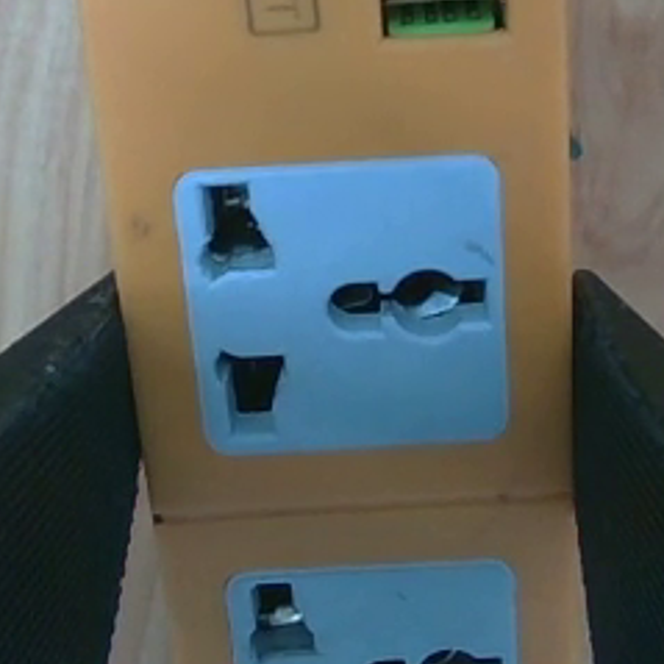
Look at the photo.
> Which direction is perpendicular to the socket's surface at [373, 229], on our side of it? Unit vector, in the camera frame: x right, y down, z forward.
x=-0.04, y=0.44, z=-0.89
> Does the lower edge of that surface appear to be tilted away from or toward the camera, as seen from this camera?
Away.
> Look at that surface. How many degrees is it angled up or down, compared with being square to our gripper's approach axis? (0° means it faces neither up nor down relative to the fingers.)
Up by 32°.
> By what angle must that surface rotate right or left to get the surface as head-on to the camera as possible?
0°.
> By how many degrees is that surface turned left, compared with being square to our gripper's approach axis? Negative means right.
-2
